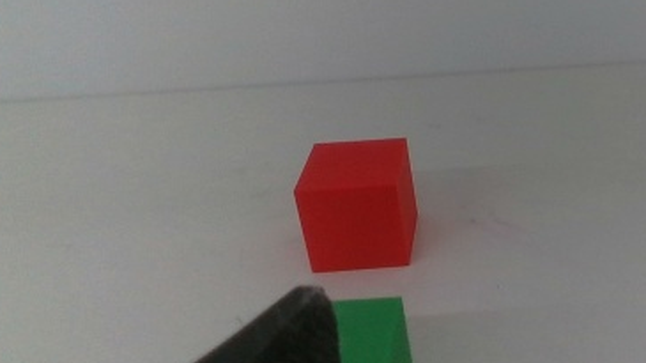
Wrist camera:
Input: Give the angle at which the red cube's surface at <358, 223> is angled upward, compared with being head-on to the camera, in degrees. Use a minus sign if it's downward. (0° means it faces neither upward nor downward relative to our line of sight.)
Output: -37
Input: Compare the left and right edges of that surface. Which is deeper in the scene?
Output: left
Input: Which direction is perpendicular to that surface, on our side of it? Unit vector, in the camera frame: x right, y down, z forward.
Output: x=-0.17, y=0.55, z=-0.82
